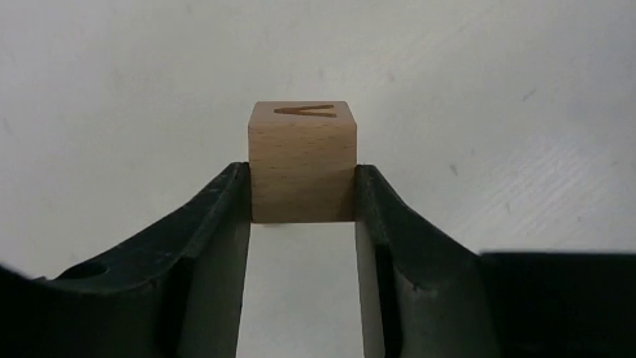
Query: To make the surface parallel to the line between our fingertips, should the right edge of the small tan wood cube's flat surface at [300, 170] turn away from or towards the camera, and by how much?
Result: turn it 1° towards the camera
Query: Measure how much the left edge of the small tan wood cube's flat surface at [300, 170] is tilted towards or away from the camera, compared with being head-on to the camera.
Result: 1° away from the camera
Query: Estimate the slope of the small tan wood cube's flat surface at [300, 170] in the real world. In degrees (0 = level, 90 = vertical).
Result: 19°
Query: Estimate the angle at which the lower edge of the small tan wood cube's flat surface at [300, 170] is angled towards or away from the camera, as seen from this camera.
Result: 18° away from the camera
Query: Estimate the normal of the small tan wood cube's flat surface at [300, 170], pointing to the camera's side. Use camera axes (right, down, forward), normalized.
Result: [0.01, 0.33, -0.94]
